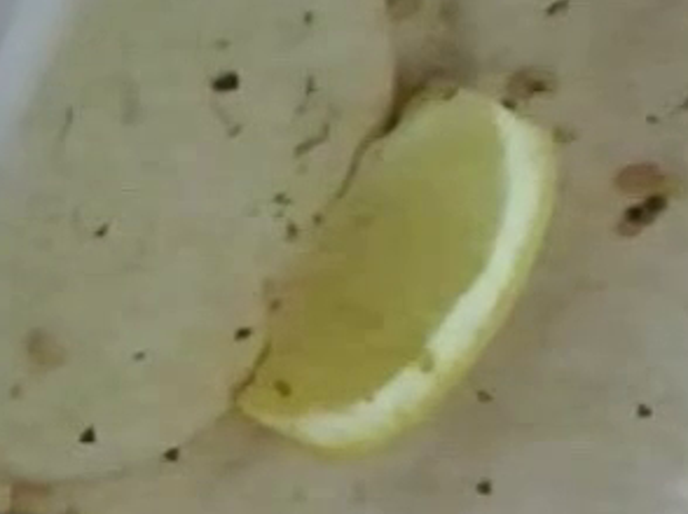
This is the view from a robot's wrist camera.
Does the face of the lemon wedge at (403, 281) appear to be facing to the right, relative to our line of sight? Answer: no
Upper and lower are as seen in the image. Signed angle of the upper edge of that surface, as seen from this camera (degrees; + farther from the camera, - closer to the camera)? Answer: 7
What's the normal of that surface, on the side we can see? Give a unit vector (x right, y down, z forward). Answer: x=-0.20, y=-0.13, z=-0.97
